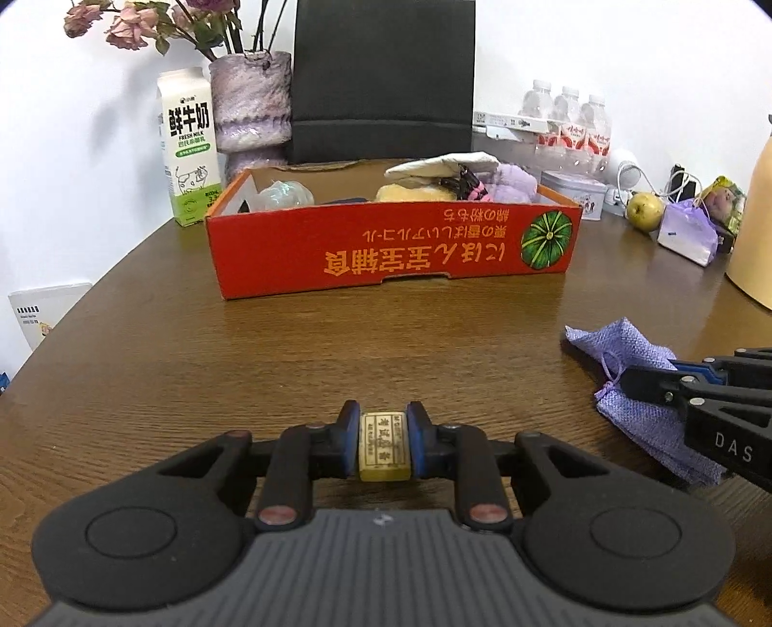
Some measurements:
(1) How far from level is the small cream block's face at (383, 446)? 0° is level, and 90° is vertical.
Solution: 5 degrees
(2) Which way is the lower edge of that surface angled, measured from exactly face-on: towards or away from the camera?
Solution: Towards
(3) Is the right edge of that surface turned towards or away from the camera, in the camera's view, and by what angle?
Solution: Towards by 2 degrees
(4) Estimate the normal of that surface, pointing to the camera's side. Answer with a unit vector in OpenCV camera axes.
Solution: [-0.03, -0.80, -0.60]
